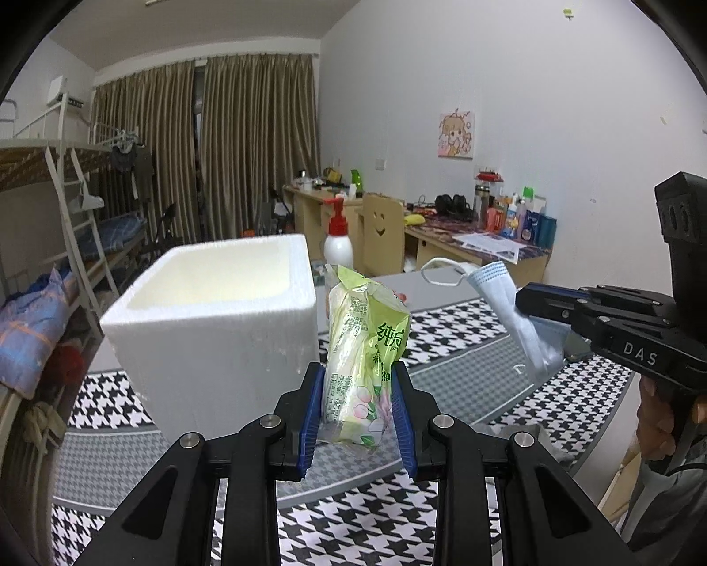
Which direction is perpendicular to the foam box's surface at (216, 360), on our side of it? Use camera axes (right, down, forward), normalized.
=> [0.21, 0.41, -0.89]
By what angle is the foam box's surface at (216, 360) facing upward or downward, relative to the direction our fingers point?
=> Down by 13 degrees
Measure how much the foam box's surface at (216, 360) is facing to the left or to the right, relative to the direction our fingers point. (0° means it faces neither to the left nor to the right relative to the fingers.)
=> Right by 12 degrees
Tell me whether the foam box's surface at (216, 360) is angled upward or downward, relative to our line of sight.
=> Down
